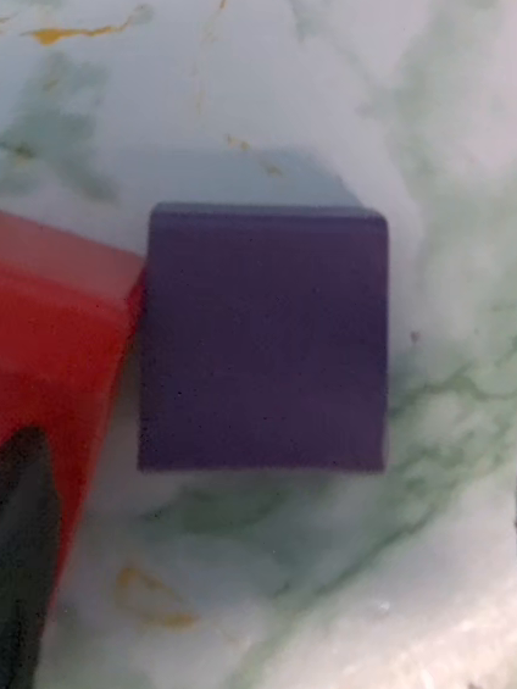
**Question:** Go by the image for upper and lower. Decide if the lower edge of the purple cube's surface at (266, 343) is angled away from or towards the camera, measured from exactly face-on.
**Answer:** away

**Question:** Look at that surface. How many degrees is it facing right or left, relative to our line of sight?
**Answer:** right by 4 degrees

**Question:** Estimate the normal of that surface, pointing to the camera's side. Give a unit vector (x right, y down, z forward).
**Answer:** x=0.06, y=0.23, z=-0.97

